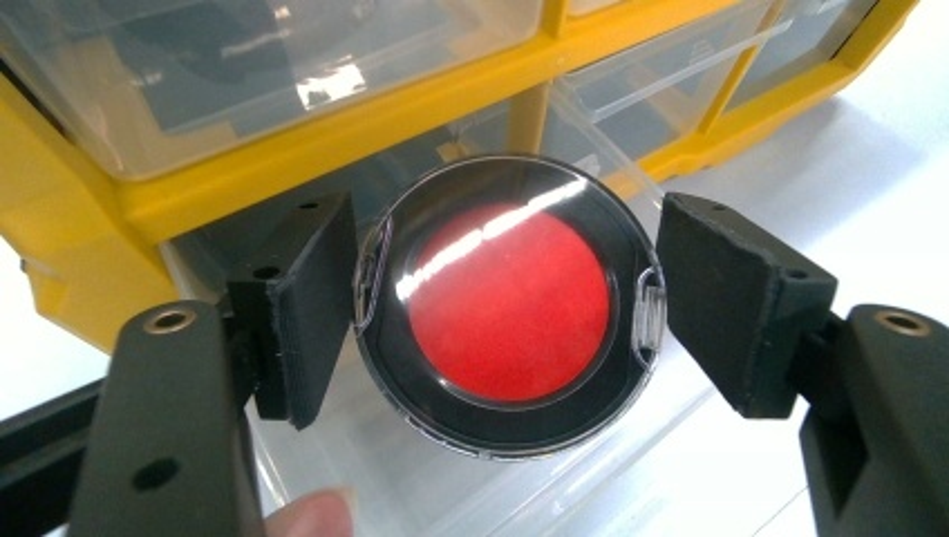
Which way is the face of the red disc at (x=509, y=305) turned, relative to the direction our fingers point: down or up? up
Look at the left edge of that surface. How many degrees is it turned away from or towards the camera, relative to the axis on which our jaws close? 0°
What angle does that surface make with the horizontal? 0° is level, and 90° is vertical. 19°
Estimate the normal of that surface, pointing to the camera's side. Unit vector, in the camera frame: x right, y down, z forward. (0.00, -0.20, -0.98)
